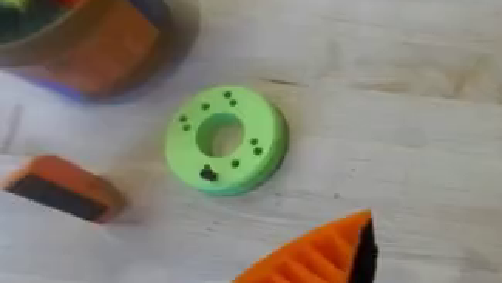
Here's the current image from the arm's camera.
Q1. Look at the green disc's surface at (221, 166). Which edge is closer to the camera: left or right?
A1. the right edge

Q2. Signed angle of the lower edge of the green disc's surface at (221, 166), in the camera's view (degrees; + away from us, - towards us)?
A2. -23

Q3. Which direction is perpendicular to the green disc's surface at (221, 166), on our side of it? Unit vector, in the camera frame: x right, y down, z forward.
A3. (-0.41, -0.38, -0.83)

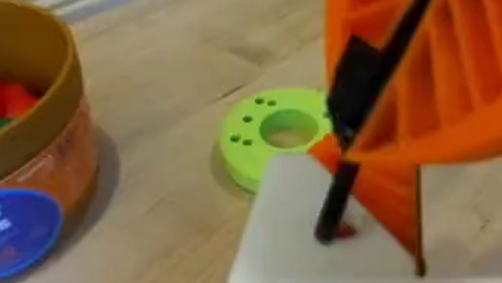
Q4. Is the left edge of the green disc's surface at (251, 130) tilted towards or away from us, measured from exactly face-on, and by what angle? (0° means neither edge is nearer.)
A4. 8° away from us

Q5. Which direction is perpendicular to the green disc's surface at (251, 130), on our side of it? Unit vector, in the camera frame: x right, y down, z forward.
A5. (-0.09, -0.70, -0.71)

